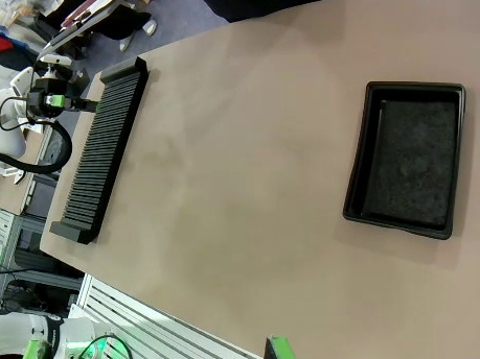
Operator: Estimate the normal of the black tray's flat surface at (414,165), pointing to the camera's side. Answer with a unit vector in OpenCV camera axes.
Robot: x=-0.61, y=-0.35, z=-0.71
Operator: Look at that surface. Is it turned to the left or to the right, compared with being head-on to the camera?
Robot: left
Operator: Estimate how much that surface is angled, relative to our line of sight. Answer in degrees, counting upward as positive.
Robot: 24
